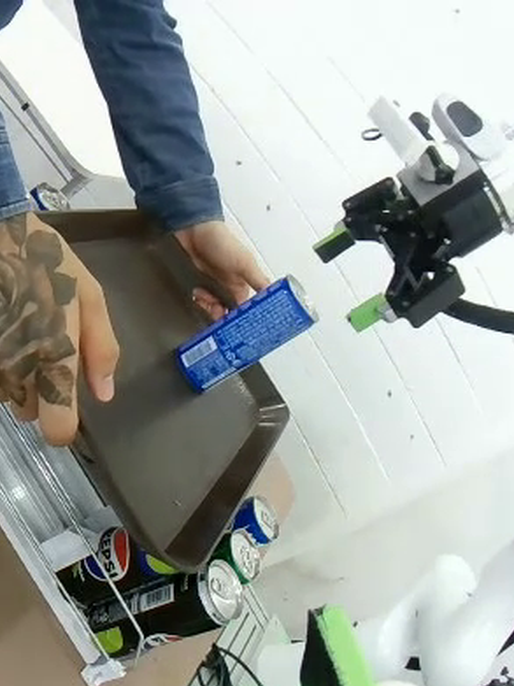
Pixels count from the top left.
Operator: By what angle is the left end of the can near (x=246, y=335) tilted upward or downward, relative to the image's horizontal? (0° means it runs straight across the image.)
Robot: 34° down
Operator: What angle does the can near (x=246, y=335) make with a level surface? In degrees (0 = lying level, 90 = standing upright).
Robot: 83°
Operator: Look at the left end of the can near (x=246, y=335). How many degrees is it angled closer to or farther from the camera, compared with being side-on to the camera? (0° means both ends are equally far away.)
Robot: 25° farther
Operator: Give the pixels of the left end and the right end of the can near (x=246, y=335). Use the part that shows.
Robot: (x=185, y=375) and (x=306, y=295)
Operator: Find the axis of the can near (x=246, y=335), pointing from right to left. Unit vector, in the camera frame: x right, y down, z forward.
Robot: x=-0.77, y=0.49, z=0.41
